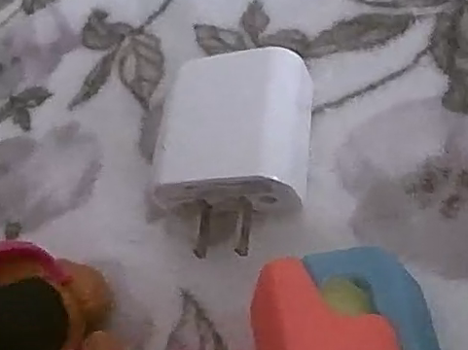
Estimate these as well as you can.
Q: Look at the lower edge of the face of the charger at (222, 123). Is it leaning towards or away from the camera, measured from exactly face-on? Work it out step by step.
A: Normal (right, down, forward): (-0.37, -0.44, -0.82)
Result: towards
